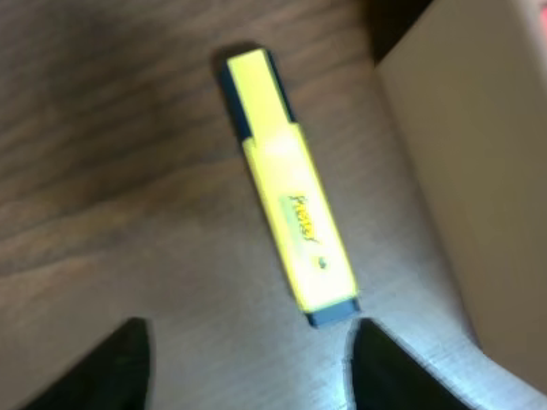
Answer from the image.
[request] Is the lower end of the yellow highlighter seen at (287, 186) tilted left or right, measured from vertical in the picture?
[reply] Right
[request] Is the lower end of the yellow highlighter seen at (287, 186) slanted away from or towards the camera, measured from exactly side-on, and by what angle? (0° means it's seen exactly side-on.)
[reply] Away by 1 deg
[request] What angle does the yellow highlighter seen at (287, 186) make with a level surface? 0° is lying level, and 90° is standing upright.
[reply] 2 deg
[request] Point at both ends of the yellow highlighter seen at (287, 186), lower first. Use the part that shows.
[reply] (334, 321) and (242, 53)
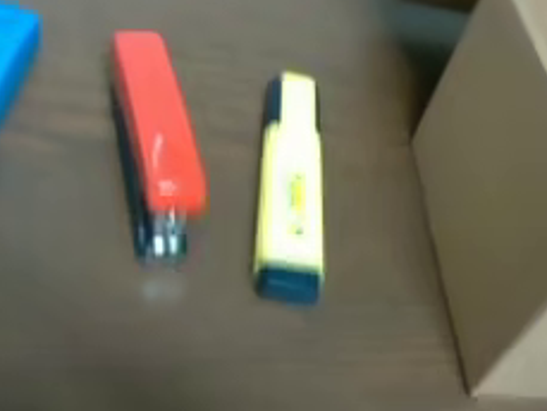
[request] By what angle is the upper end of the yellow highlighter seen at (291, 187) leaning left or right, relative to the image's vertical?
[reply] Left by 1 deg
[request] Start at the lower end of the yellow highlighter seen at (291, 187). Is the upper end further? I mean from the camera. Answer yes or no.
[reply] Yes
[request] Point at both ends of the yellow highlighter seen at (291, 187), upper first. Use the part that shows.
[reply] (290, 72) and (293, 302)
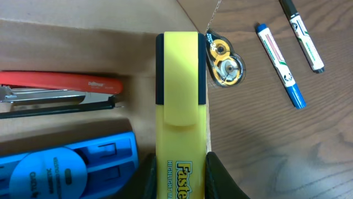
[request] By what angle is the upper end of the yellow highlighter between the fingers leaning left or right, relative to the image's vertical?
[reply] 0 deg
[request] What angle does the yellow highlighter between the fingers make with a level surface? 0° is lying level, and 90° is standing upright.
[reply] 9 deg
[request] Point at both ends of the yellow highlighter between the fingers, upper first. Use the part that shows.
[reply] (180, 32) and (180, 198)
